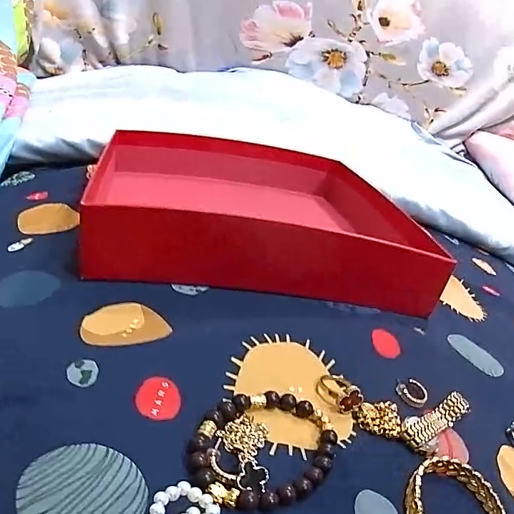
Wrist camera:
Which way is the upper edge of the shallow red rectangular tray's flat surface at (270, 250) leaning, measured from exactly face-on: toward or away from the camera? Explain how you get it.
Normal (right, down, forward): [0.20, 0.50, -0.85]
Result: toward the camera
